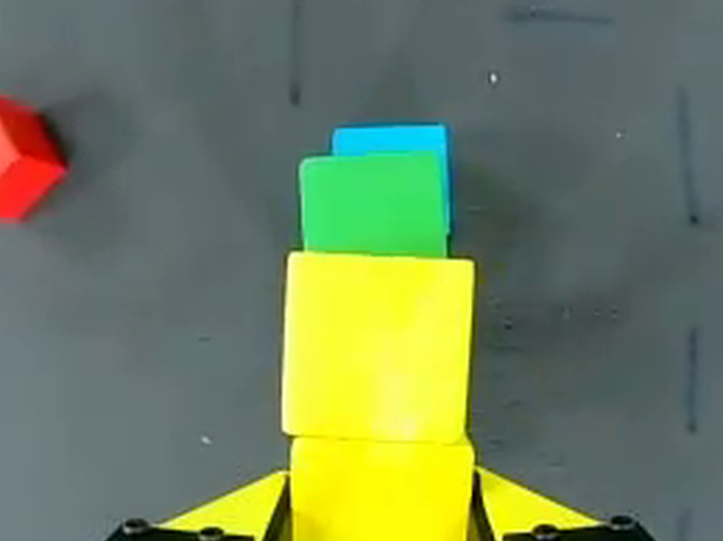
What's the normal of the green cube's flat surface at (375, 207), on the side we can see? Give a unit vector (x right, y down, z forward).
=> x=-0.10, y=0.00, z=-0.99
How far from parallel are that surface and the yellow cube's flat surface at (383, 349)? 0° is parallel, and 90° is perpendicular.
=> 3 degrees
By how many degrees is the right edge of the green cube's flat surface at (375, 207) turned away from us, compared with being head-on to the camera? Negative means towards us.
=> -5
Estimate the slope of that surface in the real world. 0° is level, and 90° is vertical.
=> 1 degree
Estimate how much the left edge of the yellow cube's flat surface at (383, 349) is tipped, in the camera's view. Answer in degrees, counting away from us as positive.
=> 1
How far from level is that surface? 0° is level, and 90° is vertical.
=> 2 degrees
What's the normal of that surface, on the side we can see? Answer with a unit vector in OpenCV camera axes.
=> x=-0.05, y=-0.01, z=-1.00
